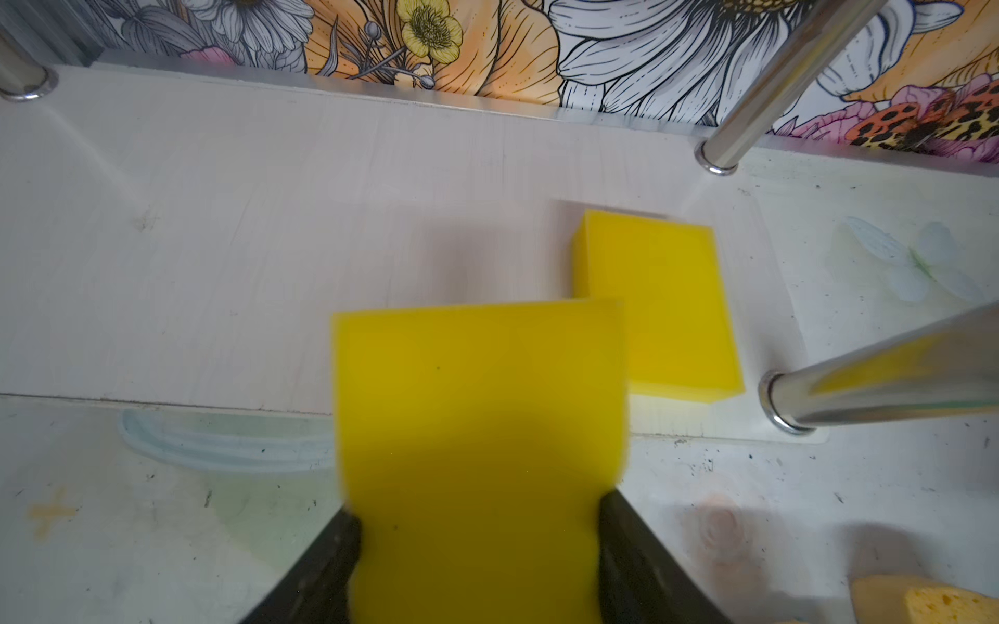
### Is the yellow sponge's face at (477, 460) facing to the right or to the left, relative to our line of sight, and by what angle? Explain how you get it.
Normal (right, down, forward): (0.11, -0.06, -0.99)
Result: 3 degrees right

